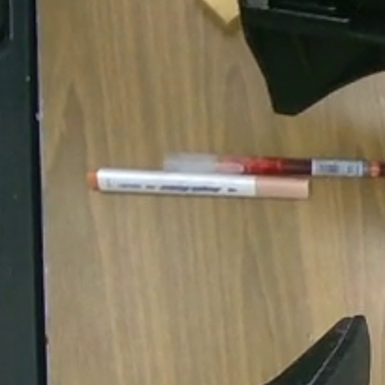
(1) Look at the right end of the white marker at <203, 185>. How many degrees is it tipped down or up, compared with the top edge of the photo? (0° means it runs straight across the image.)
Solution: Down by 2°
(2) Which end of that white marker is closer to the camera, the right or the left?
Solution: Right
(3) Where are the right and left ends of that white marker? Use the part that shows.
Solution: <309, 189> and <89, 180>
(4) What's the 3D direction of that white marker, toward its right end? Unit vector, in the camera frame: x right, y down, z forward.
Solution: x=0.99, y=0.03, z=-0.17
